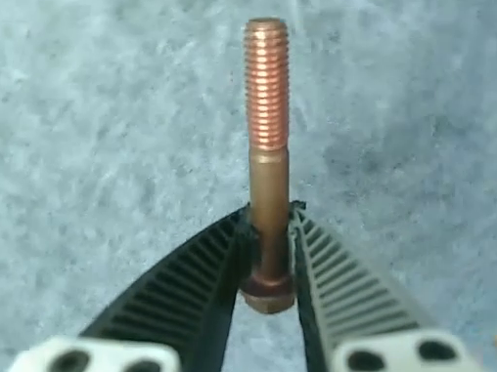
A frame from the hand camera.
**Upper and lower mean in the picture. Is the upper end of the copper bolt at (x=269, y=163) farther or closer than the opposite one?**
Closer.

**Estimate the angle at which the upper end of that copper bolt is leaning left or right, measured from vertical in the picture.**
Left by 1 degree.

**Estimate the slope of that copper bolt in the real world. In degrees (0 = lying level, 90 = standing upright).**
4 degrees.

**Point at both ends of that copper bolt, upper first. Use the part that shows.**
(x=268, y=19) and (x=271, y=312)

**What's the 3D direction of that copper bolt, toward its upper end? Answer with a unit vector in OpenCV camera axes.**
[-0.03, -0.86, -0.50]

